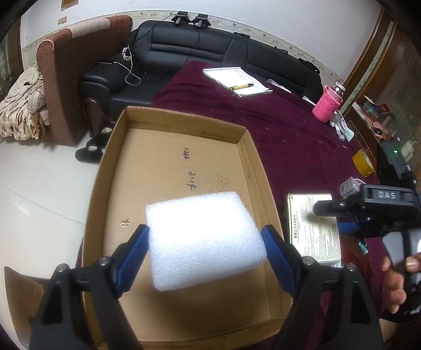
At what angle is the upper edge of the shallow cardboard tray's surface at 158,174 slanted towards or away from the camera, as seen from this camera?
Away from the camera by 33°.
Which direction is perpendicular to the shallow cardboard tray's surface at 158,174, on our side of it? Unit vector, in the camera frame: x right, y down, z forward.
[0.31, -0.54, -0.78]
